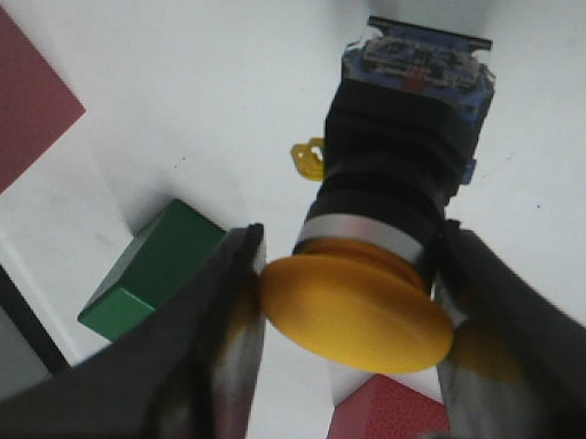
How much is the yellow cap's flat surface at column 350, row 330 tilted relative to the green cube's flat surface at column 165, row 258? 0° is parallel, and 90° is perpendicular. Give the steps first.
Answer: Normal (right, down, forward): (-0.35, 0.70, -0.62)
Other normal: (0.54, -0.43, -0.73)
Result: 88 degrees
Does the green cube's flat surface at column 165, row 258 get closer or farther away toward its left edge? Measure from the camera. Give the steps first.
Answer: Normal (right, down, forward): (0.54, -0.43, -0.73)
Result: closer
